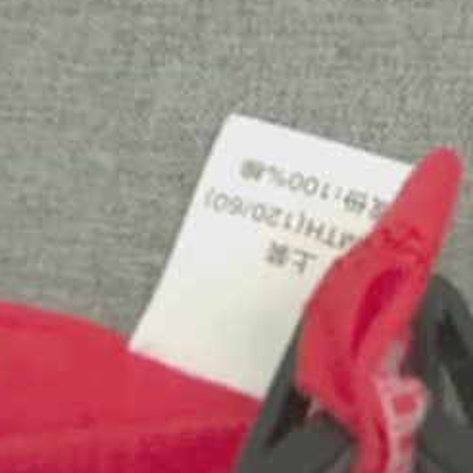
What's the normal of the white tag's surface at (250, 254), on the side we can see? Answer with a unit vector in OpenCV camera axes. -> (-0.17, -0.41, -0.89)
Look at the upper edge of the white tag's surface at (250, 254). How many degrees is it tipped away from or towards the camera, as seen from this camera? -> away by 24 deg
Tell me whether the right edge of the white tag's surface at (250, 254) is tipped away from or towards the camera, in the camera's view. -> towards
